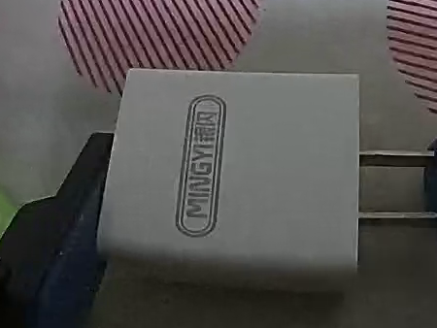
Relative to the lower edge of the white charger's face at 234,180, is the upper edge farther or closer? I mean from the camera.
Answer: farther
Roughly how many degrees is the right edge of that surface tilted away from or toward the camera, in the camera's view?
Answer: 8° toward
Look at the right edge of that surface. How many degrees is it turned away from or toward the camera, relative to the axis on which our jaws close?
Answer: 4° toward
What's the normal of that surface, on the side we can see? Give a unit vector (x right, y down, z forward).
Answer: x=-0.15, y=-0.39, z=-0.91
